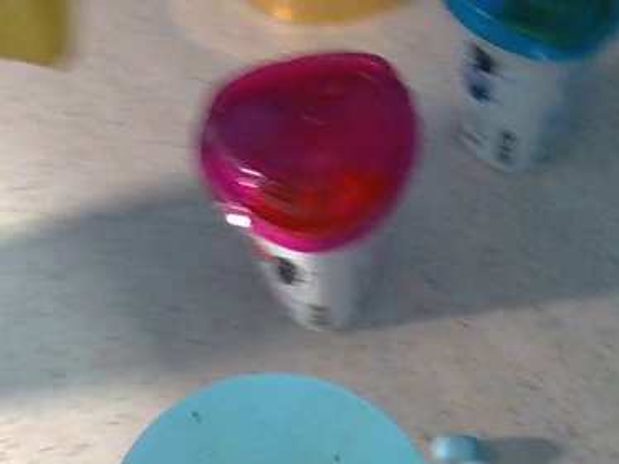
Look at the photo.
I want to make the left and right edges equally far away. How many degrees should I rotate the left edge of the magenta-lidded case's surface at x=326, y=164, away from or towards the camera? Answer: turn it towards the camera by 3 degrees
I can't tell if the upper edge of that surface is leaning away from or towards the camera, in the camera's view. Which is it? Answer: away
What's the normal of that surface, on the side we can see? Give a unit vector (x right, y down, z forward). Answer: x=-0.06, y=-0.53, z=-0.84
